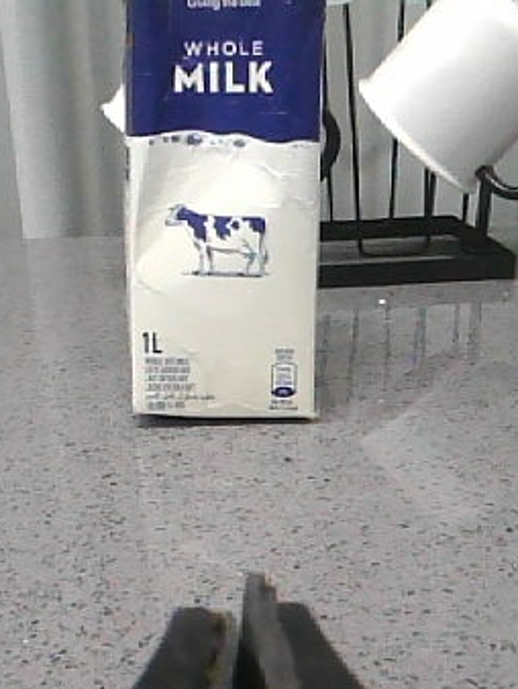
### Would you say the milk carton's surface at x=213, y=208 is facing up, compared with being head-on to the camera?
no

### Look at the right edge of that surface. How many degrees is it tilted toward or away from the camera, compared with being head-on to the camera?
3 degrees toward the camera

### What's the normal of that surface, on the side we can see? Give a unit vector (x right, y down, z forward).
(-0.02, 0.29, -0.96)

